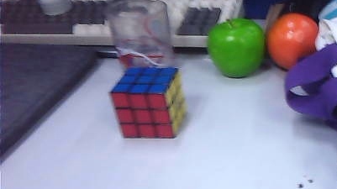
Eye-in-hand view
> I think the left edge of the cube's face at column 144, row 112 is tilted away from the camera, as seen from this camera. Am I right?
yep
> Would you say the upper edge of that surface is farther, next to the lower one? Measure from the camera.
nope
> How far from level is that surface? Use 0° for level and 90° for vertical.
89°
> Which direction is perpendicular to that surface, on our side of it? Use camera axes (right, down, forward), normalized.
x=-0.25, y=0.51, z=-0.82
